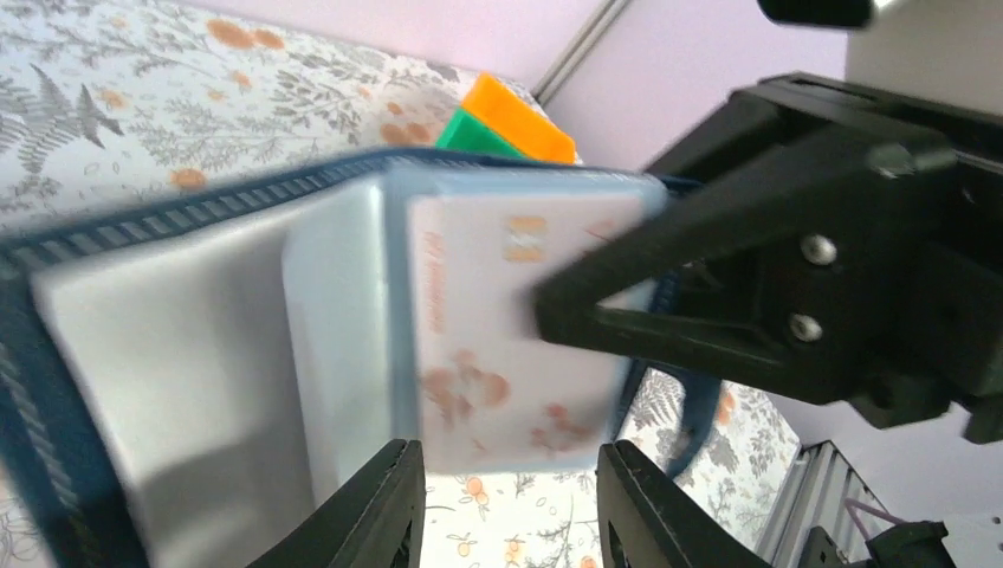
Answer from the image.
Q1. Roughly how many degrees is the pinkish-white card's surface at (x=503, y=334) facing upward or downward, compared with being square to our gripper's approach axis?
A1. downward by 5 deg

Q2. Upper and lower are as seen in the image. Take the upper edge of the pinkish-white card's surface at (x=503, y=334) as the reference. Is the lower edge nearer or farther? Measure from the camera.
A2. farther

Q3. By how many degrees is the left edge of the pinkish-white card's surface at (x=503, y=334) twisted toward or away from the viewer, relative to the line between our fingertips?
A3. toward the viewer by 8 deg

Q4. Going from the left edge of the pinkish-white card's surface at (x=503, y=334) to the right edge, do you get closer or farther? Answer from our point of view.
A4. farther

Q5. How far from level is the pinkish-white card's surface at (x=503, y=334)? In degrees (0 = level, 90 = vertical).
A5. 72 deg

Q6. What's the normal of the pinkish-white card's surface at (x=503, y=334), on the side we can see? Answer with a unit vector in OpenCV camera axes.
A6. (0.13, 0.49, -0.86)

